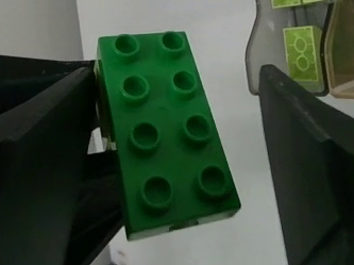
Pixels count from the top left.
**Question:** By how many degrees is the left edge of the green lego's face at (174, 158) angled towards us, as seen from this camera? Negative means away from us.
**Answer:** 5

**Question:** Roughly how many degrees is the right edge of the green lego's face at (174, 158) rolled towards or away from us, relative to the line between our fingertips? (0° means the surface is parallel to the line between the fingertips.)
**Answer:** Away by 7°

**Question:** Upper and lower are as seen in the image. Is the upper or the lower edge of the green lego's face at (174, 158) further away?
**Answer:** Upper

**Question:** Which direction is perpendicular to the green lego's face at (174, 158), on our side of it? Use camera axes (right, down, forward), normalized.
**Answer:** [0.08, -0.47, -0.88]

